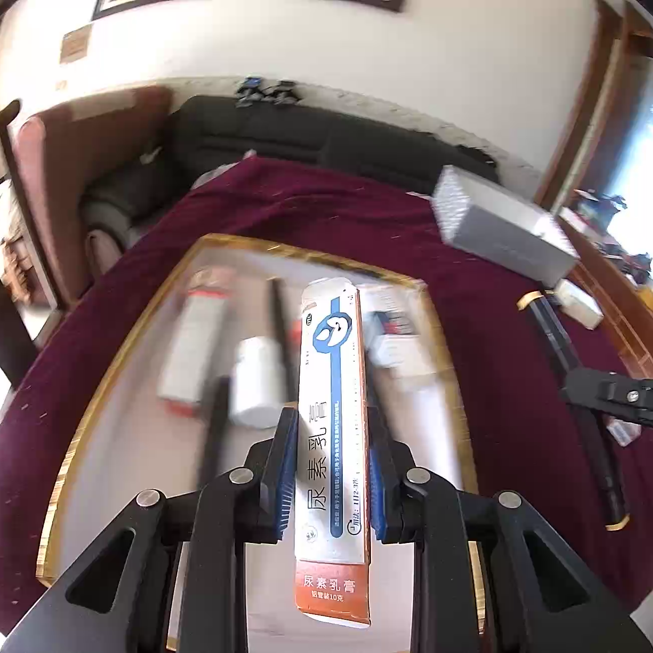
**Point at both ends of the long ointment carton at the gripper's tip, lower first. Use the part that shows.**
(333, 628) and (330, 278)

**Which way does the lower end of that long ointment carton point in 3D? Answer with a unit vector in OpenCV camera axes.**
[0.00, 0.85, -0.52]

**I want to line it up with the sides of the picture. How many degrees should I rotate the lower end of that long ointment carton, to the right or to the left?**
0 degrees

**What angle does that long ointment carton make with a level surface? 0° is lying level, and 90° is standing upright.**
14 degrees

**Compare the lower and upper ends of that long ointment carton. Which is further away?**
upper

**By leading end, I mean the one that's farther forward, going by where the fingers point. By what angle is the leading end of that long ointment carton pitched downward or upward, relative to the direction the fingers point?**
45 degrees up

